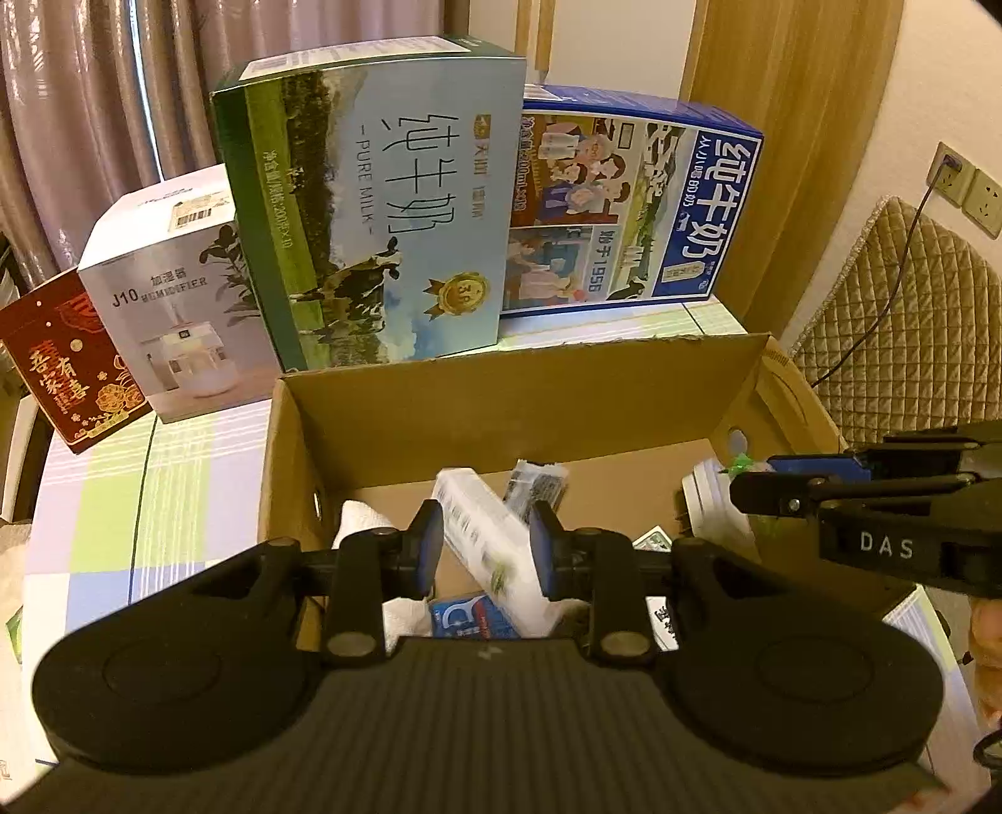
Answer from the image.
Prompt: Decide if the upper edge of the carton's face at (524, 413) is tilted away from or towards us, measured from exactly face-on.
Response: Towards us

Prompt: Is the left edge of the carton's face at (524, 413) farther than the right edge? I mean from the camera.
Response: No

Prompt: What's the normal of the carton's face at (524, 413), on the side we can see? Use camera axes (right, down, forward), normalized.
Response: (0.20, 0.77, -0.61)

